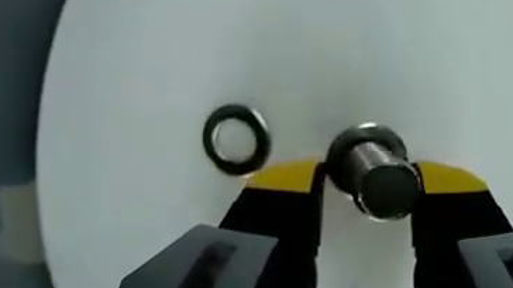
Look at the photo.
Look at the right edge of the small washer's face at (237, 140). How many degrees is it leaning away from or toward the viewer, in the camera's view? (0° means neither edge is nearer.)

toward the viewer by 18 degrees

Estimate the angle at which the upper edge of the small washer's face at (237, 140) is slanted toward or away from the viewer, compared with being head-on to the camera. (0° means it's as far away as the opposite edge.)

toward the viewer by 6 degrees

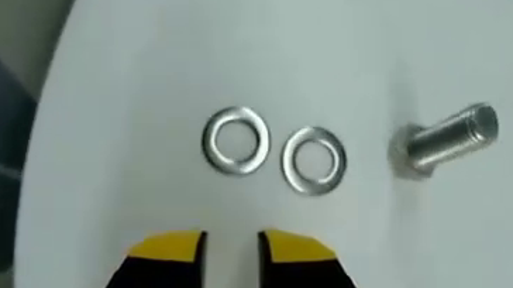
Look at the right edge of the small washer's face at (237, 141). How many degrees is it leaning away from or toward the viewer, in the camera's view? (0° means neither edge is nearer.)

away from the viewer by 2 degrees

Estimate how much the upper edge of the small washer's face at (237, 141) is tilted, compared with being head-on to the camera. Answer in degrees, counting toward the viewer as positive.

-13

